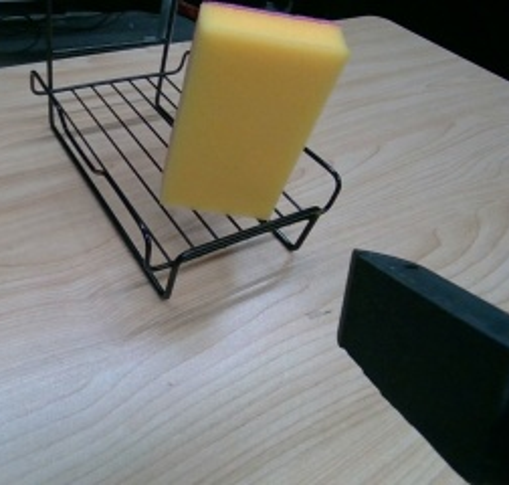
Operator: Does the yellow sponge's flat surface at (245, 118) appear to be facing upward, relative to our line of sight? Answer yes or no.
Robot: No
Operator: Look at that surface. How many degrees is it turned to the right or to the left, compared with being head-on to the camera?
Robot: 8° to the right
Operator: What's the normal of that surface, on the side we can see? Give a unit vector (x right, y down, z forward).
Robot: (0.11, 0.72, -0.69)
